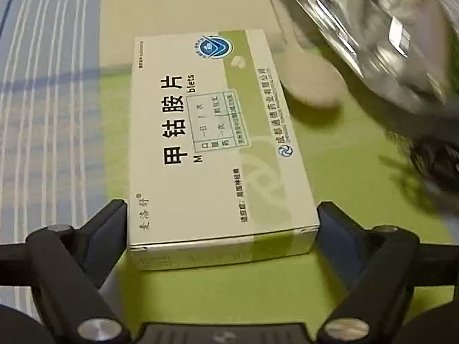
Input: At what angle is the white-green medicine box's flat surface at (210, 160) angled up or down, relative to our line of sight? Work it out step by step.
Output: Normal (right, down, forward): (0.03, -0.54, -0.84)
Result: 34 degrees up
